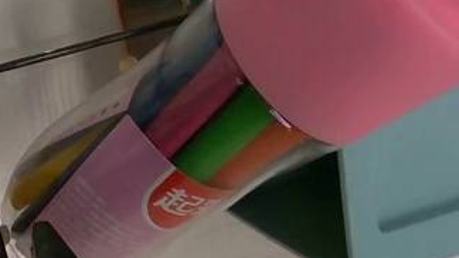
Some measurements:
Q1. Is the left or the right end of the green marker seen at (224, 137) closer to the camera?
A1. Right

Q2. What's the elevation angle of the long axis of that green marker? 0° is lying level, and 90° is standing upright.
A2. 39 degrees

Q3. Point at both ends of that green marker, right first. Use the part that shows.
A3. (265, 97) and (185, 175)

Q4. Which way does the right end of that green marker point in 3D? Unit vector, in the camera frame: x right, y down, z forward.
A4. x=0.59, y=-0.62, z=-0.52

